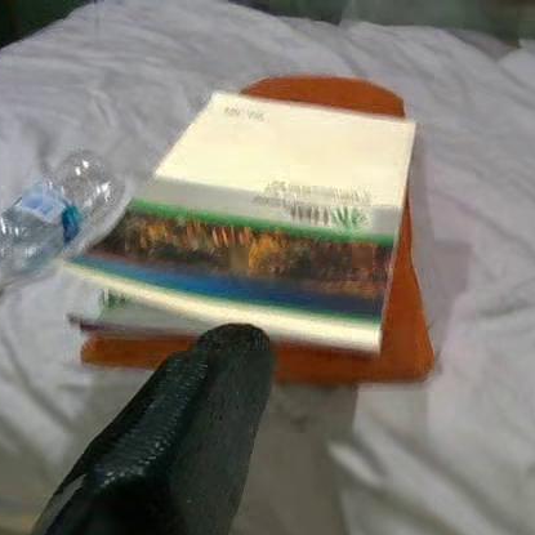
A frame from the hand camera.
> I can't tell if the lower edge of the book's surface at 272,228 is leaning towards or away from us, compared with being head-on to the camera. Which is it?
towards
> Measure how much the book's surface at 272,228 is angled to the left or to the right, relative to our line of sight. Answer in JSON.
{"direction": "left", "degrees": 7}
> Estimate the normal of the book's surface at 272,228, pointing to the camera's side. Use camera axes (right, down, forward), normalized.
x=-0.08, y=-0.74, z=-0.66
